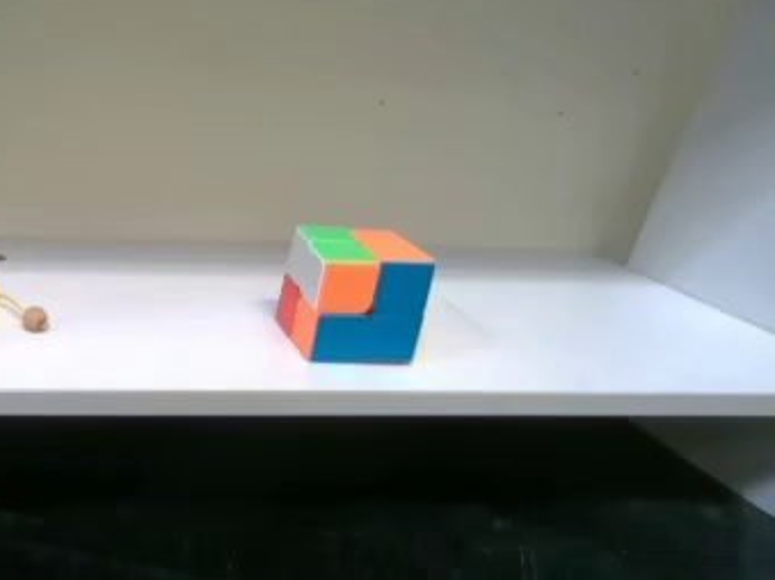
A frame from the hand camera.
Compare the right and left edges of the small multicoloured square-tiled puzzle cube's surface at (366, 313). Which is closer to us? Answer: the left edge
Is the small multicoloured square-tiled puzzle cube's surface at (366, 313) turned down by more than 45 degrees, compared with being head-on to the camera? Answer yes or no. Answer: no
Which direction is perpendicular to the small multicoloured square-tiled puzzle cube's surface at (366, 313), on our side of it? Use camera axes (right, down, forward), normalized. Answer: x=0.38, y=0.39, z=-0.84
